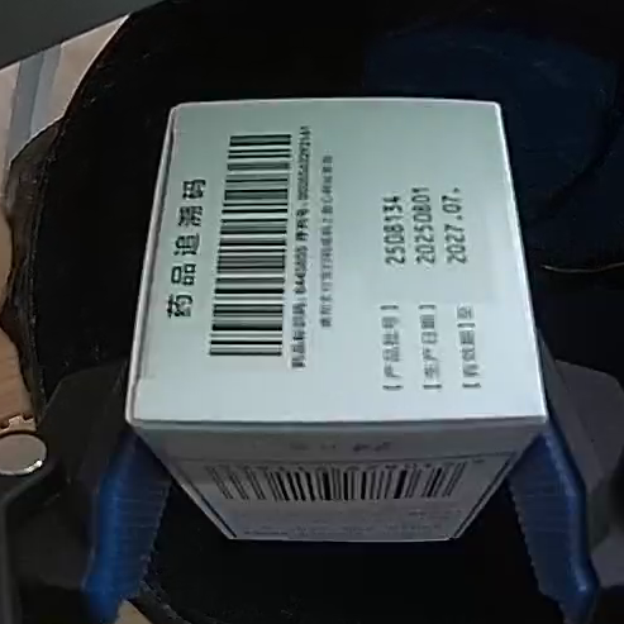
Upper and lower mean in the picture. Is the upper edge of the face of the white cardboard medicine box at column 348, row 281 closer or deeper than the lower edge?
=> deeper
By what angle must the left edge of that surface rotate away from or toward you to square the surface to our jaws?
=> turn it toward me by 1 degree
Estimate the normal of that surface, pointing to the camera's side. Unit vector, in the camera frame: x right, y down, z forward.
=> [-0.03, -0.44, -0.90]
